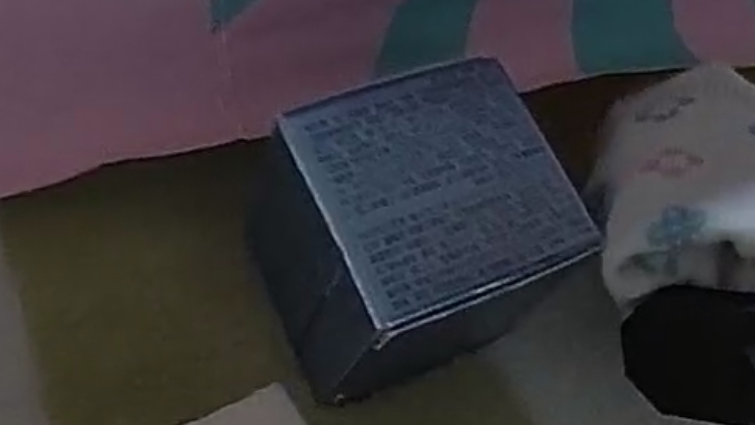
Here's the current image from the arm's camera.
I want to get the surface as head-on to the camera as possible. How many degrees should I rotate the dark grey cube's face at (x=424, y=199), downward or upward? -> turn it 29° down
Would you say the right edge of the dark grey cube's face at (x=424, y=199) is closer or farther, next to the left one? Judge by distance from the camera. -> farther
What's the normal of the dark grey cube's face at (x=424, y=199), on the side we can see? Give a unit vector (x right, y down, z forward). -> (0.22, -0.46, -0.86)
